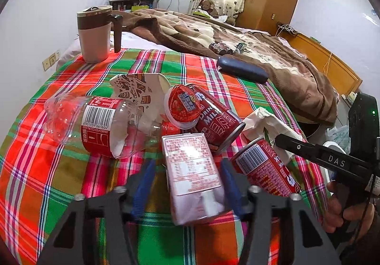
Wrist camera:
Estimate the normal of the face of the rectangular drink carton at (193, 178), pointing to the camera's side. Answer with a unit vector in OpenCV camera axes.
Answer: [0.19, -0.63, -0.75]
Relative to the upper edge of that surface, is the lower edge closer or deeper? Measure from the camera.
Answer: Closer.
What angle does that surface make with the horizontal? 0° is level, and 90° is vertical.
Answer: 1°.
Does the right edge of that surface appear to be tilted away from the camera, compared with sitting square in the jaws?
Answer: Yes.
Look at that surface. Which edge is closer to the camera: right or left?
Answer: Left.
